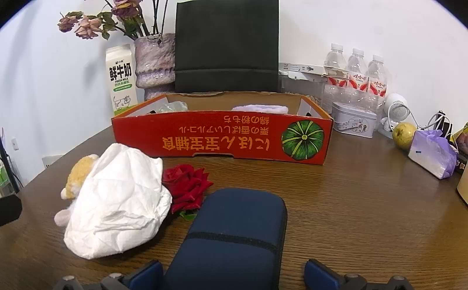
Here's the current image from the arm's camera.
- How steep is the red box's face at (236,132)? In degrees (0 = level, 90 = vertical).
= 87 degrees
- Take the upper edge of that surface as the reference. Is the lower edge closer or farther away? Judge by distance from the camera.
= farther away
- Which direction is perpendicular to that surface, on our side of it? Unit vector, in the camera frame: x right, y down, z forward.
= [-0.11, 0.41, -0.91]
